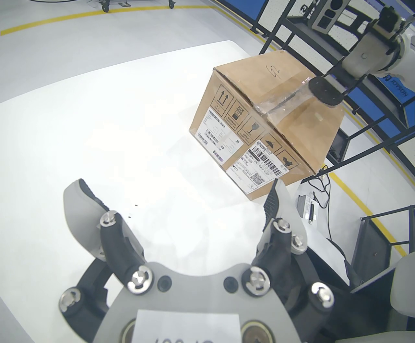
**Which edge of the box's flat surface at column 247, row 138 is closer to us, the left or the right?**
Right.

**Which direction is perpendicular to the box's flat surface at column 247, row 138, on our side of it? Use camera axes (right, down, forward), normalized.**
(-0.64, 0.49, -0.60)

